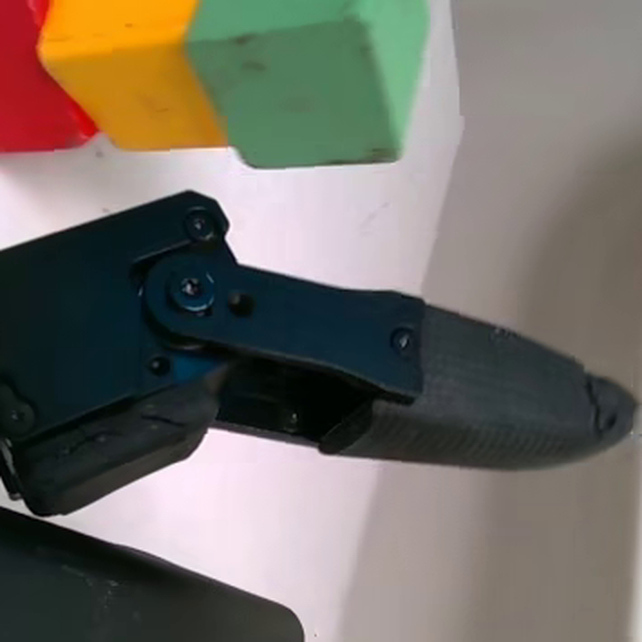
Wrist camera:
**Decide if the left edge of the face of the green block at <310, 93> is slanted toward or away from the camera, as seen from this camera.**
away from the camera

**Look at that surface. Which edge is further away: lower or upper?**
the lower edge

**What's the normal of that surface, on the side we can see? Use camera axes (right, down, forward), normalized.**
(-0.25, 0.86, -0.45)

